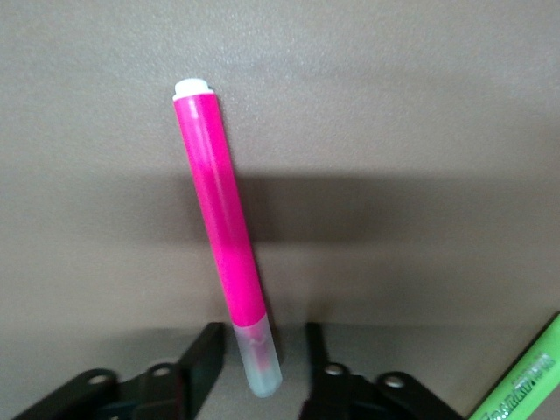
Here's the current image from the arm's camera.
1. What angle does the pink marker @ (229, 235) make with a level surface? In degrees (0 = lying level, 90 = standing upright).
0 deg.
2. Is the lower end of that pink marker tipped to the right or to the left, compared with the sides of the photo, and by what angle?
Right by 15 deg.
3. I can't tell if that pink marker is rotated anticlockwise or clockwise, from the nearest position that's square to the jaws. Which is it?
Anticlockwise.
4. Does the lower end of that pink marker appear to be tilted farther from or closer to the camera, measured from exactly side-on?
Farther.
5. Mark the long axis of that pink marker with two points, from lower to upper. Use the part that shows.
(271, 394) and (188, 78)
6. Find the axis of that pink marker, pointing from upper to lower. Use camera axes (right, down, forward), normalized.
(0.20, 0.95, 0.25)
